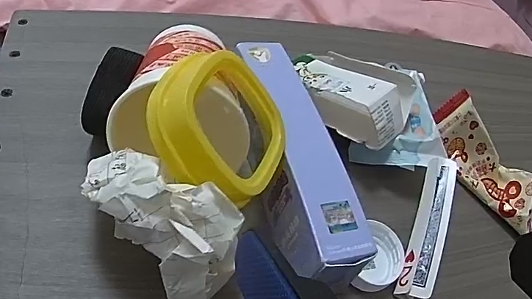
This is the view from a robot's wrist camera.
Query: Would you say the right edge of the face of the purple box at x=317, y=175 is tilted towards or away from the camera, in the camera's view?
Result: away
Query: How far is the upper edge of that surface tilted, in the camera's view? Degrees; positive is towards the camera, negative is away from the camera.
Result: -40
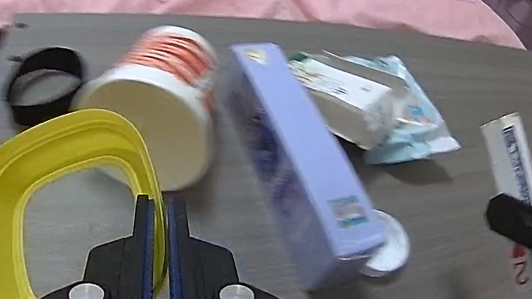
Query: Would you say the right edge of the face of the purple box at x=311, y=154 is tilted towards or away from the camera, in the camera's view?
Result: away
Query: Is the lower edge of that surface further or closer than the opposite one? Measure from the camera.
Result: closer
